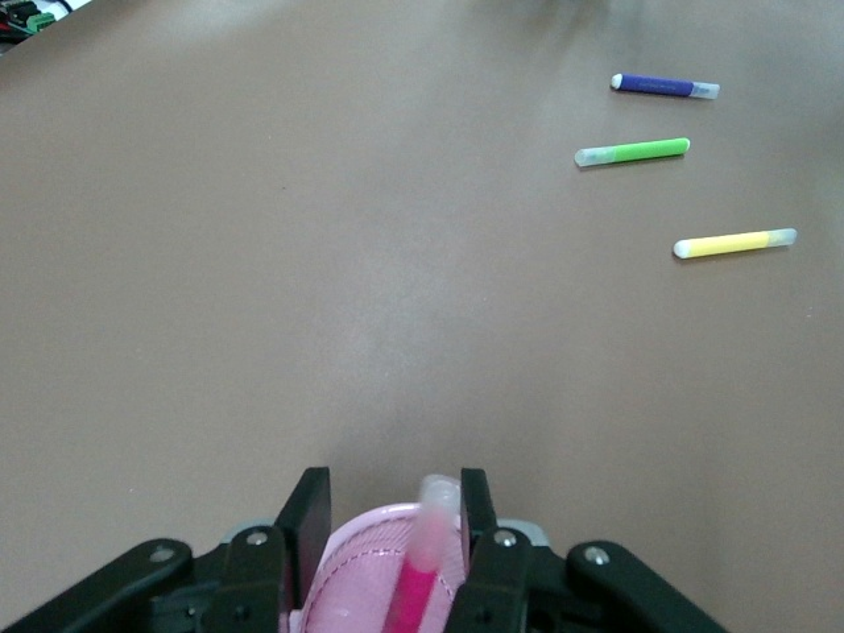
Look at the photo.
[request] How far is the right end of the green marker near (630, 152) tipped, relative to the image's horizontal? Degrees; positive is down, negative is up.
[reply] -7
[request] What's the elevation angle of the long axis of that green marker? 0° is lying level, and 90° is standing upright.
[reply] 1 deg.
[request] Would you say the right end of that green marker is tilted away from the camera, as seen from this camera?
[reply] Yes.
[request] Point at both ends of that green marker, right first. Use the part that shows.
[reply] (688, 145) and (575, 158)
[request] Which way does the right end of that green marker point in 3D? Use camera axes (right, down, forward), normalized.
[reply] (0.94, -0.19, 0.28)
